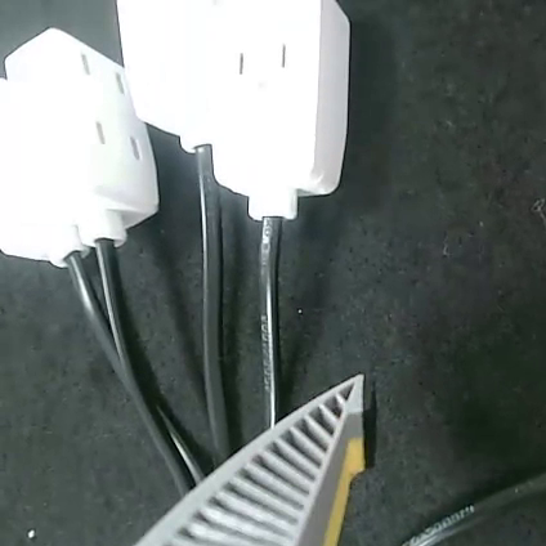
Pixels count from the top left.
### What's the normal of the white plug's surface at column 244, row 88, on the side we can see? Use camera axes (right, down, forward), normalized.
[-0.52, -0.07, -0.85]

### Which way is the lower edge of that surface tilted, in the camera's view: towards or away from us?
towards us

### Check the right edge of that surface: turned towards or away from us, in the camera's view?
towards us

